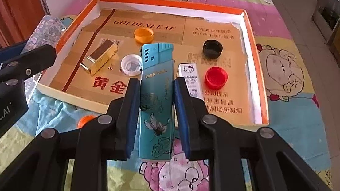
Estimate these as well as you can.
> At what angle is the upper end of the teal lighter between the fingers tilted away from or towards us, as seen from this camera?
away from us by 6°
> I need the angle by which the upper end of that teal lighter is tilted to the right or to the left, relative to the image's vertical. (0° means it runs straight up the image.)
to the right by 1°
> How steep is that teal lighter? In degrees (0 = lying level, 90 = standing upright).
24°
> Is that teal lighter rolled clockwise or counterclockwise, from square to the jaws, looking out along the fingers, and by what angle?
clockwise by 1°
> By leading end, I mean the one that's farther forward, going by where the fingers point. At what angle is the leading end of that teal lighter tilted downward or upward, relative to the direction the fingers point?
upward by 49°
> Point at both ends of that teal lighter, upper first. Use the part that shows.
(158, 42) and (156, 161)
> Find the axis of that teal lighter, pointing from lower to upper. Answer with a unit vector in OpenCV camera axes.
(0.00, -0.99, 0.13)
